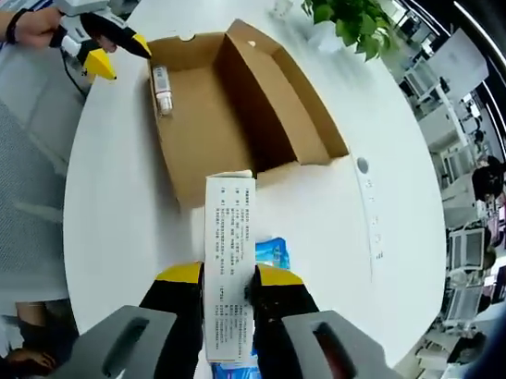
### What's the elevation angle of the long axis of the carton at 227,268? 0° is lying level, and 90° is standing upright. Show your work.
Ends: lower 223,363; upper 232,169
Axis, upper to lower (right, down, forward): x=-0.01, y=0.98, z=-0.22
Up: x=0.30, y=-0.25, z=-0.92
Result: 3°

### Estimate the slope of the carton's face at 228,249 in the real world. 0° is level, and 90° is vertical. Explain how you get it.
Normal (right, down, forward): x=0.18, y=-0.22, z=-0.96
Up: x=0.30, y=-0.25, z=-0.92
Result: 8°

